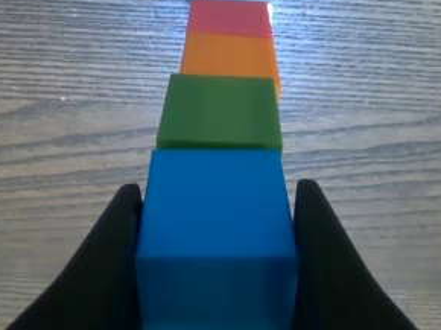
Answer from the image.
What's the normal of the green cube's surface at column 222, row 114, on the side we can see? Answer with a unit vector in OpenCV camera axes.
[0.04, -0.69, -0.73]

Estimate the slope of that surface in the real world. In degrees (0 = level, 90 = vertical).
83 deg

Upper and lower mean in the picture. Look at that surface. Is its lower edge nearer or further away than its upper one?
nearer

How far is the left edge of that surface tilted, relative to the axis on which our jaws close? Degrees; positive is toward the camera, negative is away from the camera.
0

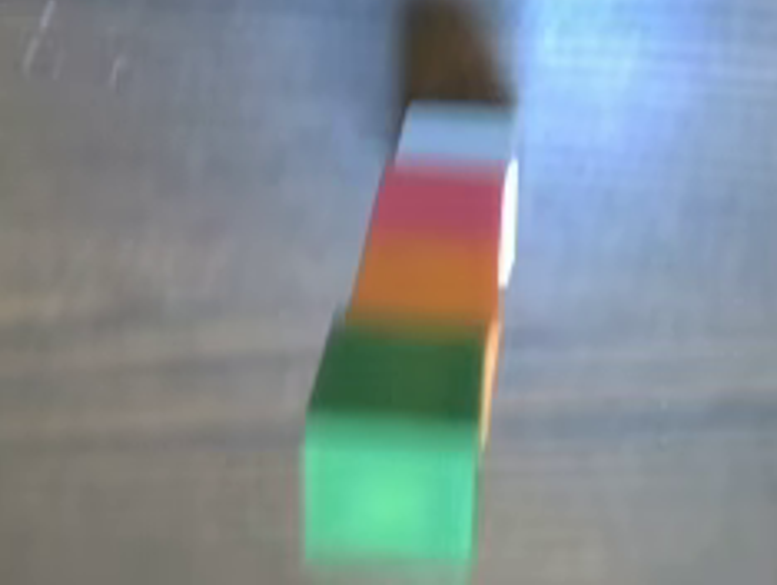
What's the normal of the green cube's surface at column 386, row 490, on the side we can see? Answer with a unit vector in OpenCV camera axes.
[-0.10, 0.57, -0.81]

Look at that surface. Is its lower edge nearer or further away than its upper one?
further away

